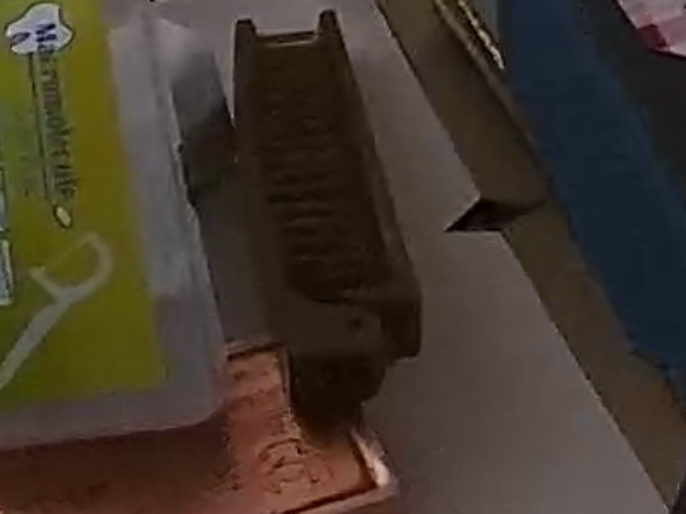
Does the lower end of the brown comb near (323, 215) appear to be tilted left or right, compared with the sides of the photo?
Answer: Right.
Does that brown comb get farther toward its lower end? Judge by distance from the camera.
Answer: No.
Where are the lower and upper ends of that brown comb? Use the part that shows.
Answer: (375, 415) and (271, 13)
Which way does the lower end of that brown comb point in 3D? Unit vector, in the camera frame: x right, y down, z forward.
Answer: x=0.19, y=0.72, z=-0.67
